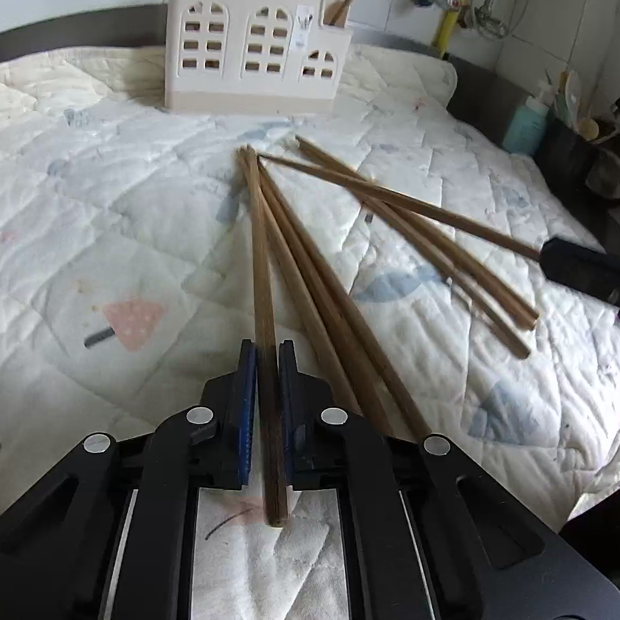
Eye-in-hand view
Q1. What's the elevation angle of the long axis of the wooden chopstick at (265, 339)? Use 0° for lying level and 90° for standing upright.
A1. 1 degree

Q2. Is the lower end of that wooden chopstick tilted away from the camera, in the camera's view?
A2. no

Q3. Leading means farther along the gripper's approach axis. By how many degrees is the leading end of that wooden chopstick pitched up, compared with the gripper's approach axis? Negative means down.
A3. 31

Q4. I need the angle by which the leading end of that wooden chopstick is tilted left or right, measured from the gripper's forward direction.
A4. 4 degrees left

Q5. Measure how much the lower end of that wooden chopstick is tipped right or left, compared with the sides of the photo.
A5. 4 degrees right

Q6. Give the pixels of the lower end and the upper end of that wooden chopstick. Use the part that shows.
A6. (278, 526) and (253, 149)

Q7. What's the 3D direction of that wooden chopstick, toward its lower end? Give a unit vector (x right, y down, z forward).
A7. [0.14, 0.80, -0.58]

